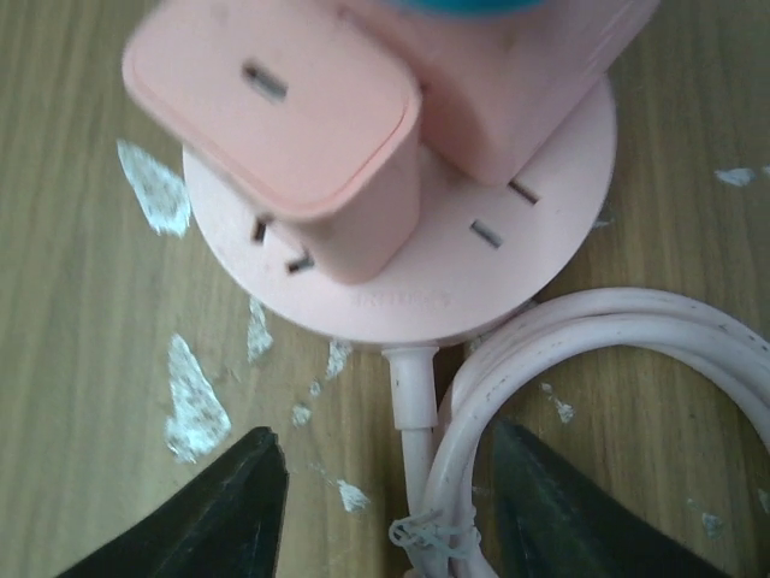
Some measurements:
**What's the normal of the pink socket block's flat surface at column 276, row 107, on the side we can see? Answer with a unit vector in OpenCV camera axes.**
x=-0.09, y=-0.16, z=-0.98

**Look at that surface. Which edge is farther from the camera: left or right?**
the left edge

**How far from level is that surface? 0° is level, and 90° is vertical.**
2 degrees

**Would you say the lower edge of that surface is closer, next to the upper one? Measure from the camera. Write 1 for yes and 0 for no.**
1

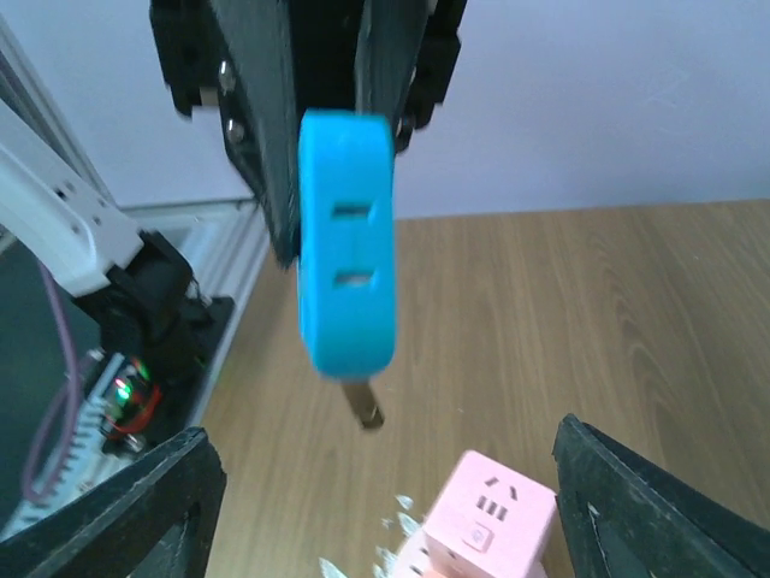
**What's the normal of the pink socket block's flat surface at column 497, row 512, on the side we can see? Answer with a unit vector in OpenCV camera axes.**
x=-0.13, y=-0.74, z=-0.66

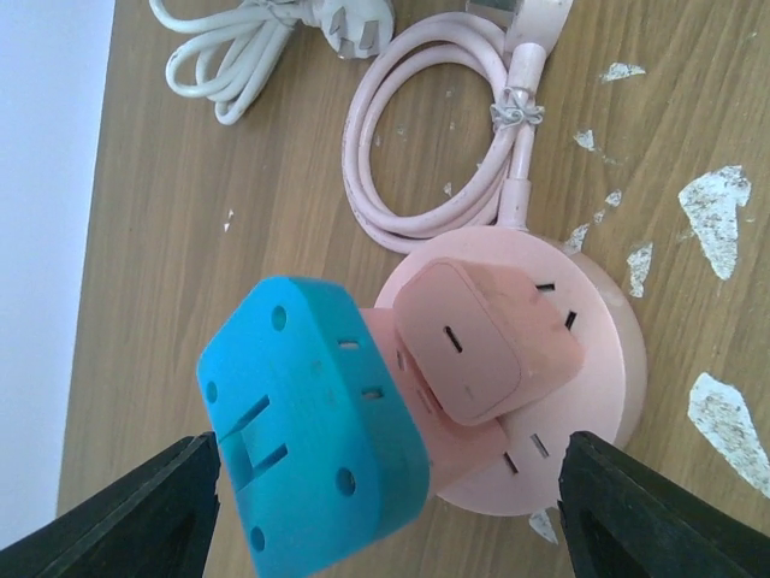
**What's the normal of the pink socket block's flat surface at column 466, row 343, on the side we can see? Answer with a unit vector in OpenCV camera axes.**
x=-0.63, y=-0.05, z=-0.78

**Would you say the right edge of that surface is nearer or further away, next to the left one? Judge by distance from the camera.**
nearer

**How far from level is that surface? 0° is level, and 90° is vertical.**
1 degree

